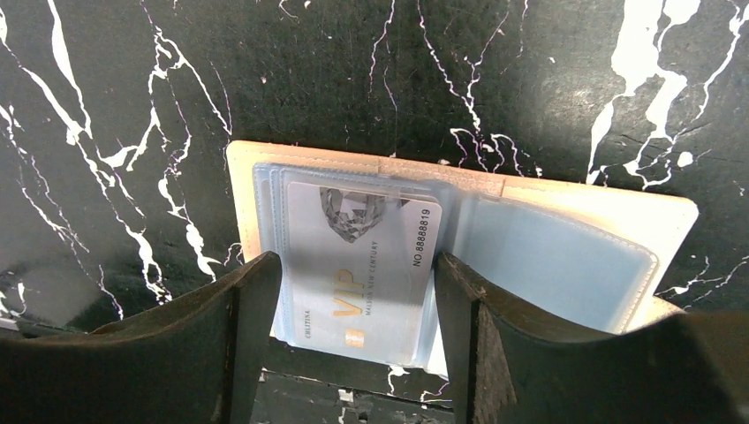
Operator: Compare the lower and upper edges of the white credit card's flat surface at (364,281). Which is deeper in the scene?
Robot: lower
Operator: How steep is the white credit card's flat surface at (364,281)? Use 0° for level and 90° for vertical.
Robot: 4°
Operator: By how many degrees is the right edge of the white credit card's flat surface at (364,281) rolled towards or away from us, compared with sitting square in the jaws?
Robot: 10° towards
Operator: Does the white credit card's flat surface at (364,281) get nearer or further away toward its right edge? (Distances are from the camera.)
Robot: nearer
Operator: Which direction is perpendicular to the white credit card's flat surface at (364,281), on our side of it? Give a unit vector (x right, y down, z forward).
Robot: x=-0.16, y=0.48, z=-0.86
